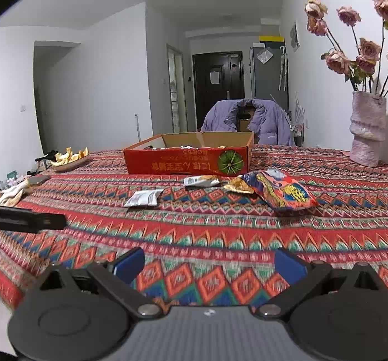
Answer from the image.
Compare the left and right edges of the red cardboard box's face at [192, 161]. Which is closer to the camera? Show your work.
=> Normal (right, down, forward): (-0.32, 0.41, -0.85)
Result: Right
